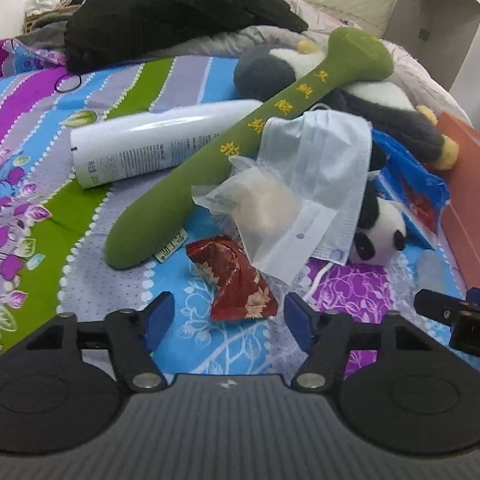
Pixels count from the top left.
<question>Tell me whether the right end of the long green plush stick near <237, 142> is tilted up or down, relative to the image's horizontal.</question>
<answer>up</answer>
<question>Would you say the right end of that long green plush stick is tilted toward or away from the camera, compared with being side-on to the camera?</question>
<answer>away</answer>
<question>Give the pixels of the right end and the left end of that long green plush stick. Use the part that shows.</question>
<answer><378, 39> and <106, 262></answer>
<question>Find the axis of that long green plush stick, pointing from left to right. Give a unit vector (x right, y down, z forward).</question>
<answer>x=0.66, y=-0.69, z=0.28</answer>
